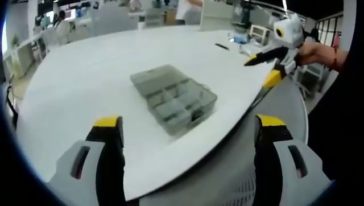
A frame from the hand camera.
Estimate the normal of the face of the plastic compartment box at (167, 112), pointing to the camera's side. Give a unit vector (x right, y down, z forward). [0.02, -0.73, -0.68]
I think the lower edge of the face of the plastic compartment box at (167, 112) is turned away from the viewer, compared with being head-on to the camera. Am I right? No
